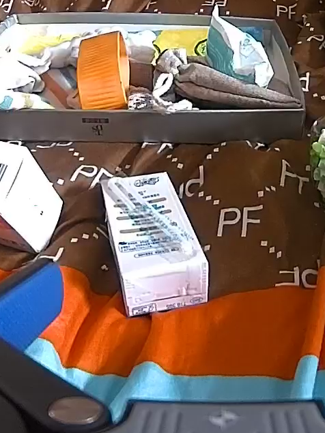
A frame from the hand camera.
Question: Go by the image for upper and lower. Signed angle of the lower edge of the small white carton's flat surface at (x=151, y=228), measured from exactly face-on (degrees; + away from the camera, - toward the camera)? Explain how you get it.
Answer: Normal (right, down, forward): (-0.05, -0.82, -0.57)
Result: -54

